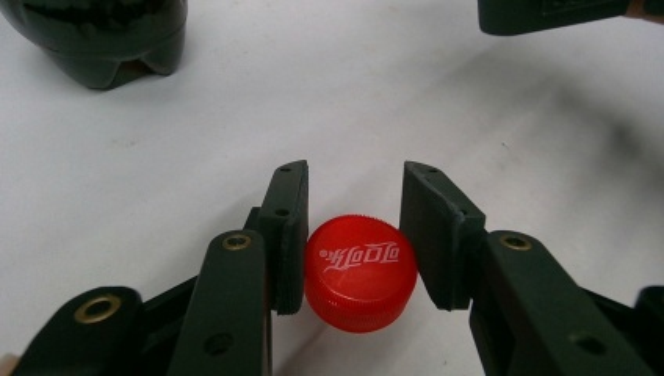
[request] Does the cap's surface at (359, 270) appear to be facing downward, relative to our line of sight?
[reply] no
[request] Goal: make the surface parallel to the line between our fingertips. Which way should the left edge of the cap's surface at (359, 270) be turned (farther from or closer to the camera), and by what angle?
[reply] turn it 3 deg farther from the camera
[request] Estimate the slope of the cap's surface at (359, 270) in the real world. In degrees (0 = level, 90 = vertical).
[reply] 17 deg
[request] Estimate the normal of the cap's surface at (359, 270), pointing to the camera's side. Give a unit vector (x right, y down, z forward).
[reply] [0.05, -0.68, -0.73]
